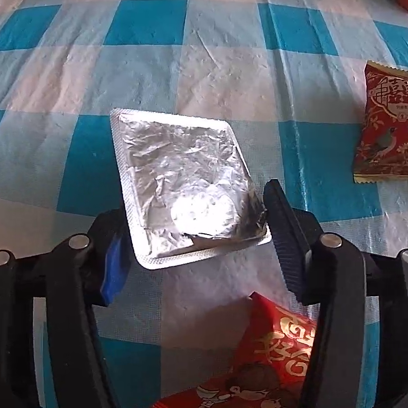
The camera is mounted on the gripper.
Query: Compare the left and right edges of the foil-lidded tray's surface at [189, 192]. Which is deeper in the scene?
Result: The right edge
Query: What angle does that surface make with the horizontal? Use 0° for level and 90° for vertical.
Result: 25°
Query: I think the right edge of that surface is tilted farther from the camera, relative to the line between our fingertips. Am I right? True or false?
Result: True
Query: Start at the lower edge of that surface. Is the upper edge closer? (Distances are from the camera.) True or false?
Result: False
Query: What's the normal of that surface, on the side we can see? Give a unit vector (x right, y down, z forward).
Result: x=0.44, y=-0.29, z=-0.85
